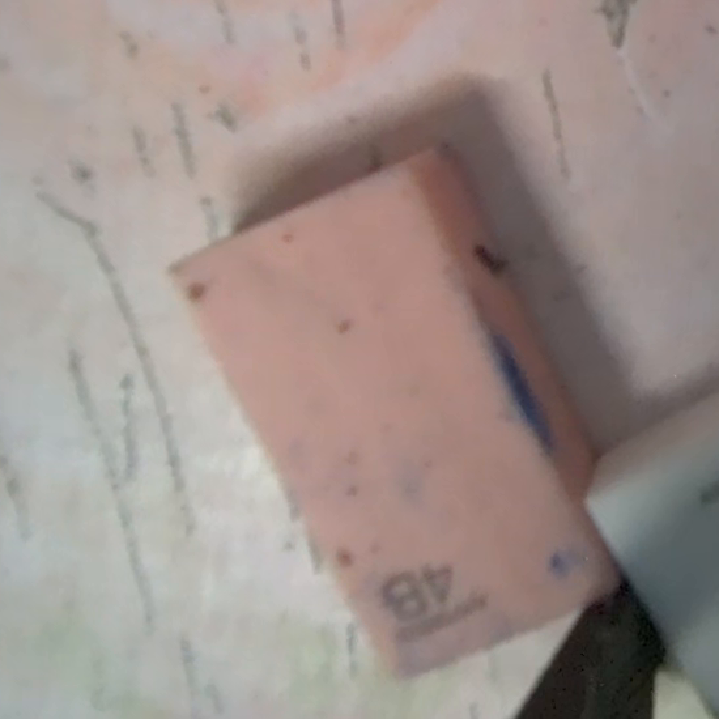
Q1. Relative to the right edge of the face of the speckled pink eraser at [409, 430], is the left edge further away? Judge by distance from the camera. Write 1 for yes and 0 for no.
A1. 1

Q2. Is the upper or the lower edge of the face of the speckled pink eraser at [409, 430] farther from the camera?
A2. Lower.

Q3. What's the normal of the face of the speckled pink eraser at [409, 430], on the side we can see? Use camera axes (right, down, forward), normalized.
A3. (-0.38, 0.40, -0.83)

